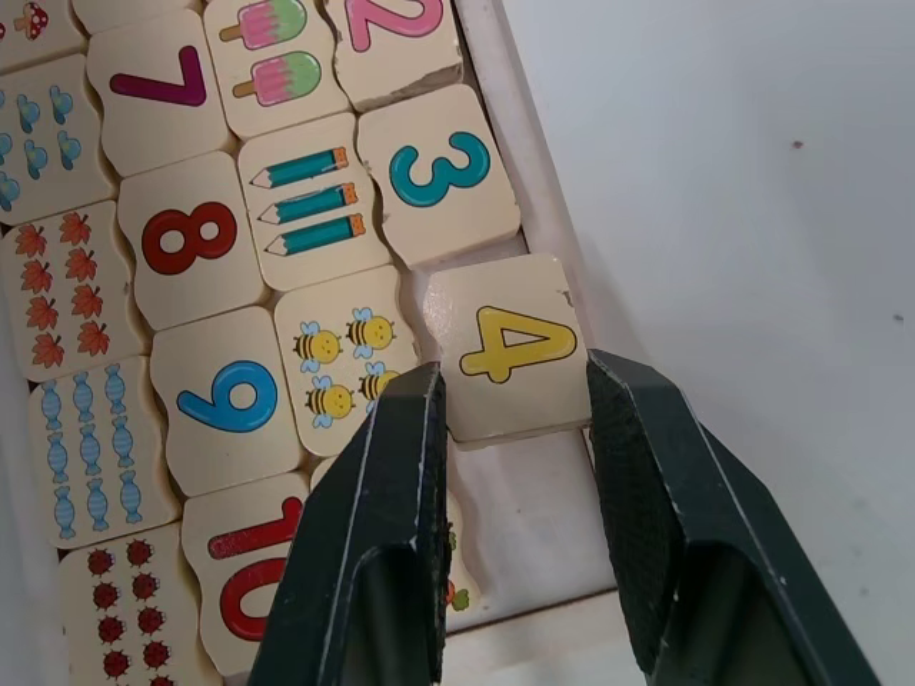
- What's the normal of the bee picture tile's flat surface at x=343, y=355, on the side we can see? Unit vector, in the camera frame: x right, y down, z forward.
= x=-0.05, y=-0.10, z=-0.99
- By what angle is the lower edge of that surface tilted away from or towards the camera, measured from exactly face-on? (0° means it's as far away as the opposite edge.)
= 4° towards the camera
